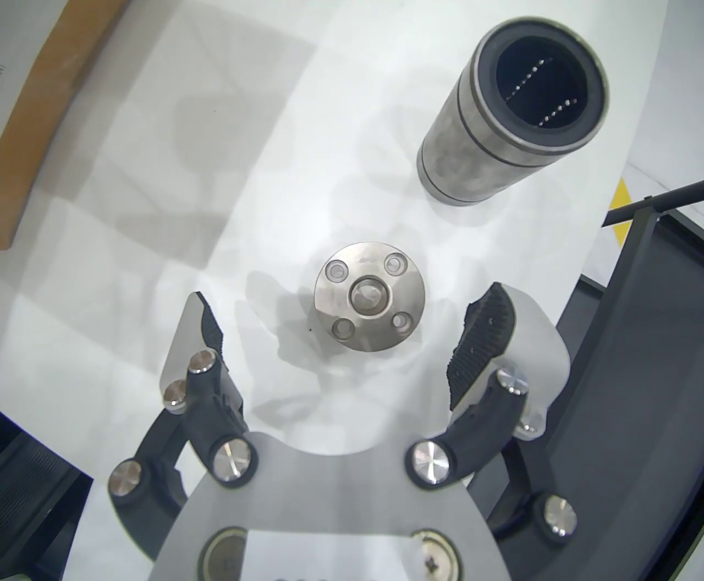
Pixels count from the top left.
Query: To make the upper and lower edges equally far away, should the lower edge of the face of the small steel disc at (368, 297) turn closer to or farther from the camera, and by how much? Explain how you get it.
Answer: Normal (right, down, forward): [-0.02, 0.02, -1.00]
Result: Turn it closer to the camera by 3 degrees
